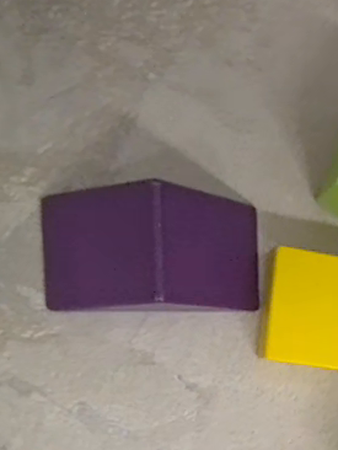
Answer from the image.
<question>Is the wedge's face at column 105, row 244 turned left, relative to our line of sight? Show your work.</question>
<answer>Normal (right, down, forward): x=-0.60, y=-0.14, z=-0.79
Result: Yes</answer>
